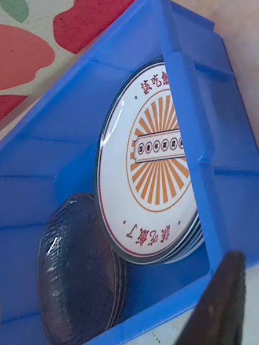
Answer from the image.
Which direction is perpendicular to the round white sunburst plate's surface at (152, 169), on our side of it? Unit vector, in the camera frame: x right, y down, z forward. (-0.82, -0.07, -0.57)
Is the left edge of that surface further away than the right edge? Yes.
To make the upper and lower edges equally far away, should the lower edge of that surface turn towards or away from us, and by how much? Turn it away from us by 7 degrees.
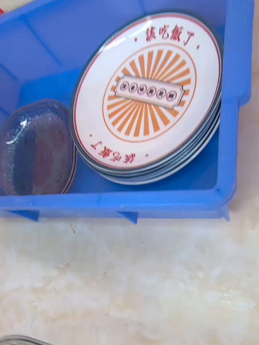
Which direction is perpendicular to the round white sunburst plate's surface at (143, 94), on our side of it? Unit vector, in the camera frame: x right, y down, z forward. (-0.40, -0.38, -0.83)
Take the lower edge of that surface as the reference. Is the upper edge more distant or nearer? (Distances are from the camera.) More distant.
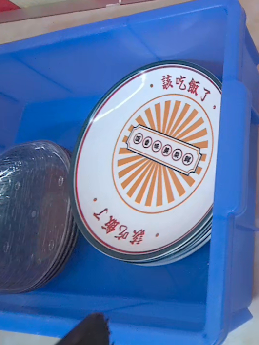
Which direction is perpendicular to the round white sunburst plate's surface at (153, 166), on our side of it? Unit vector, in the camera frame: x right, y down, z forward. (-0.62, -0.27, -0.74)
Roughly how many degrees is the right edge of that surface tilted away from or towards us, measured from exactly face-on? Towards by 36 degrees.
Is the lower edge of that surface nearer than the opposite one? Yes.
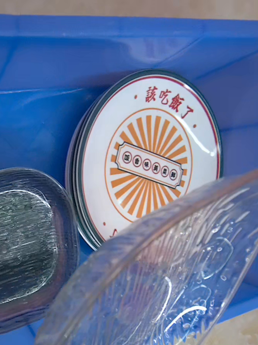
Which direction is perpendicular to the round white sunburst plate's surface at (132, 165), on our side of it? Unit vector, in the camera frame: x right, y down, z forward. (0.62, -0.03, -0.79)
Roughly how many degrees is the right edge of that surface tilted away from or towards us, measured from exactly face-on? Away by 39 degrees.
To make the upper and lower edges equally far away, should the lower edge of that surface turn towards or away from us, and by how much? Turn it away from us by 3 degrees.
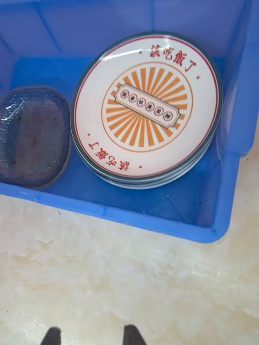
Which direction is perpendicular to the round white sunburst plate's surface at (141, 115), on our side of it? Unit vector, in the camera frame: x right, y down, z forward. (-0.15, -0.29, -0.94)
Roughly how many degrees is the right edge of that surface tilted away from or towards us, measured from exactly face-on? Towards by 8 degrees.
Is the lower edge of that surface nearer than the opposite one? Yes.
